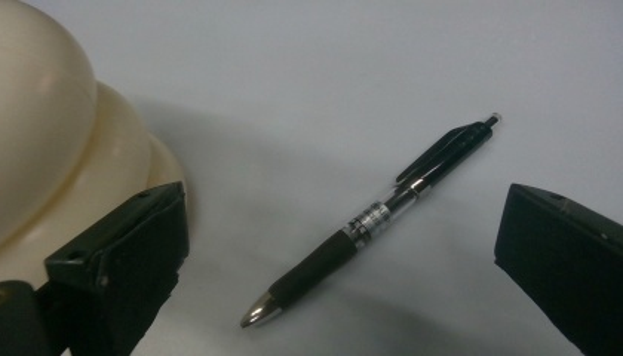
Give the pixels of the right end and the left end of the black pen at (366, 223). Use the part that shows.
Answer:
(493, 112) and (244, 329)
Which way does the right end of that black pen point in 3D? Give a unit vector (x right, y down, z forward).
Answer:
x=0.76, y=-0.60, z=0.24
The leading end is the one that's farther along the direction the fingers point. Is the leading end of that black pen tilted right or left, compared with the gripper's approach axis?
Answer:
Right
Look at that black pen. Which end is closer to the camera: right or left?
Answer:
The left end
